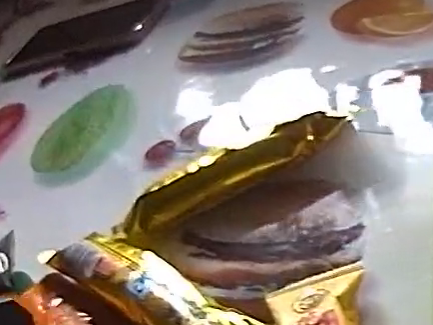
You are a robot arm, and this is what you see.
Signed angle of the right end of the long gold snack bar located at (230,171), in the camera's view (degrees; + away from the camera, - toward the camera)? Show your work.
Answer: Ends: right (346,114); left (117,231)
Axis, left to right (right, down, forward): (0.89, -0.44, -0.06)
Result: -2
